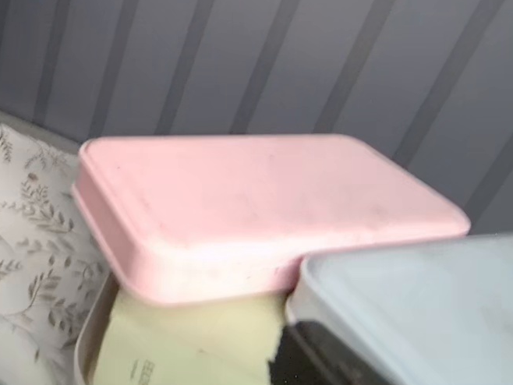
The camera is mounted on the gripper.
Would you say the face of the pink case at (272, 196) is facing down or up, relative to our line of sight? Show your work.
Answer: Normal (right, down, forward): x=0.34, y=-0.80, z=-0.49
Result: Up
